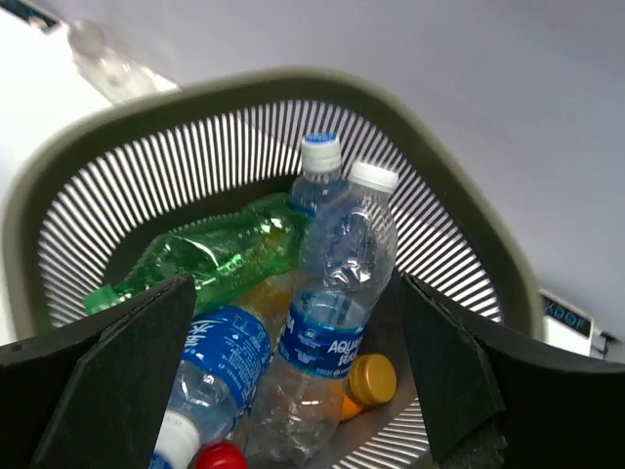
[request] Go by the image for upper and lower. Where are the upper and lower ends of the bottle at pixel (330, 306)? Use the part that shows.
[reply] (379, 167) and (276, 459)
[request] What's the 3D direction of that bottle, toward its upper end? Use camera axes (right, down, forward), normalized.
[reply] [0.32, -0.94, -0.09]
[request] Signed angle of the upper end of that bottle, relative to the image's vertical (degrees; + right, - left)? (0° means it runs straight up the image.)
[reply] 19
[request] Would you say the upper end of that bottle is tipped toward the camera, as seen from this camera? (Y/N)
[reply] Y
